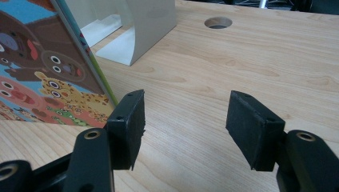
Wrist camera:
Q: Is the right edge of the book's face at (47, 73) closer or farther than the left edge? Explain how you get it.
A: Normal (right, down, forward): (-0.15, 0.73, -0.67)
Result: Closer
